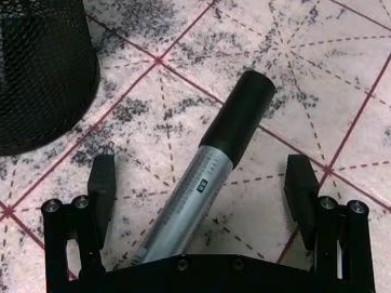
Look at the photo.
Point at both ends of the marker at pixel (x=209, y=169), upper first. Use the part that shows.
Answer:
(x=263, y=75) and (x=148, y=273)
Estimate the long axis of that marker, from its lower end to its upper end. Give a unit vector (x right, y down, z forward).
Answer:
[0.50, -0.78, 0.38]
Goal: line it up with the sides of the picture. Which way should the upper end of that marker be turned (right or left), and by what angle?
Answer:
Turn it left by 30 degrees.
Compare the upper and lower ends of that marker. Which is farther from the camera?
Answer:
The upper end.
